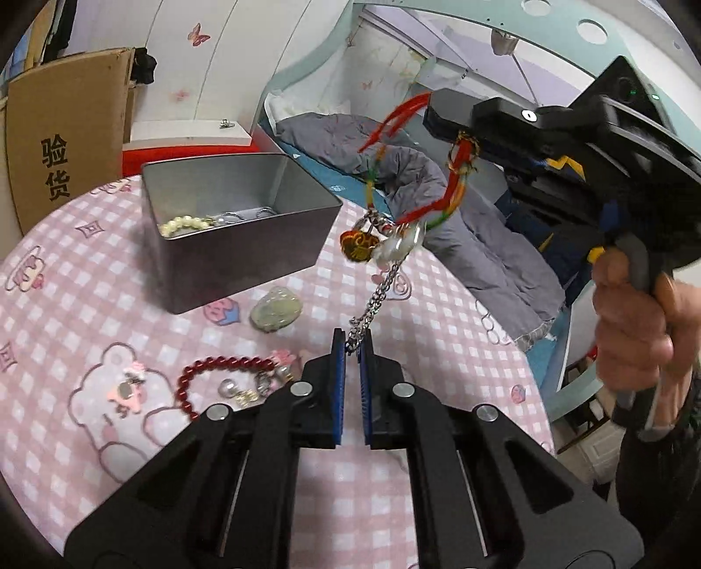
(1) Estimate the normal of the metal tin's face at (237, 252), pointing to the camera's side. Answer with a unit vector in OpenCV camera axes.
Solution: [0.65, 0.70, -0.30]
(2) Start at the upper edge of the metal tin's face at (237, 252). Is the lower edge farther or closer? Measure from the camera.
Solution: Farther.
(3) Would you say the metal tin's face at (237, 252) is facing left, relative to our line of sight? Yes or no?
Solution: No.
